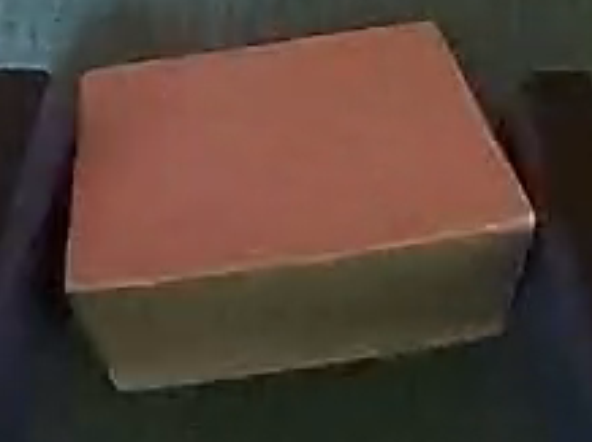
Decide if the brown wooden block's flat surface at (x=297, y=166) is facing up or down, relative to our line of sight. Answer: Up
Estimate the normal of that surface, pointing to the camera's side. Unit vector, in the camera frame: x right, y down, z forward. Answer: (-0.12, -0.74, -0.66)
